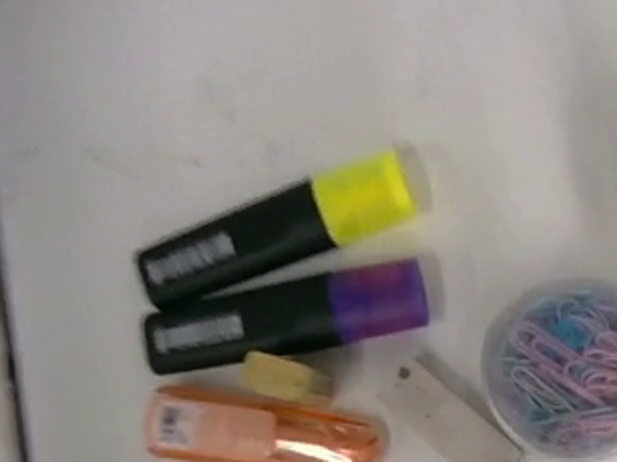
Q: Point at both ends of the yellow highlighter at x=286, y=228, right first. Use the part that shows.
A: x=422, y=175 and x=141, y=284
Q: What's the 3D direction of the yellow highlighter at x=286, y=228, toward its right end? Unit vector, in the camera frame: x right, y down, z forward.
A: (0.90, -0.38, -0.23)
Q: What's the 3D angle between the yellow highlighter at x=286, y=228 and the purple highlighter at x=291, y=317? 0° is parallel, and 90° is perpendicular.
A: 10°
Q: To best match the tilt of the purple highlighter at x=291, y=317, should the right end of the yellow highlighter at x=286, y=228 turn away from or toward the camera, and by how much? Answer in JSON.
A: {"turn": "toward", "degrees": 4}
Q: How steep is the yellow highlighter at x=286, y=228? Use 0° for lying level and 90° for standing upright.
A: 2°
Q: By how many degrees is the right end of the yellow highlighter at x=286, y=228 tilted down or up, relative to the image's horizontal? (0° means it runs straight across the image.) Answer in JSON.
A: {"direction": "up", "degrees": 21}
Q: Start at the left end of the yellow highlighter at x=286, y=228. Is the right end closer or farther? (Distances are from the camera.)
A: closer
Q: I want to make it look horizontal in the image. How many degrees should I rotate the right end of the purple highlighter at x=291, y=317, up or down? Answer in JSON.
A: {"turn": "down", "degrees": 11}
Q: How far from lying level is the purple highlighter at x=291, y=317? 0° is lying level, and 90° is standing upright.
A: 2°
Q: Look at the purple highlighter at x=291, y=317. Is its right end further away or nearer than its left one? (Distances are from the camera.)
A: nearer
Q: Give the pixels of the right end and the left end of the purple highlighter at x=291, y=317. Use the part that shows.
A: x=428, y=291 and x=143, y=345
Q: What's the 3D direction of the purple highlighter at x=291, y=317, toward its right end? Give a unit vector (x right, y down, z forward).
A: (0.94, -0.21, -0.28)
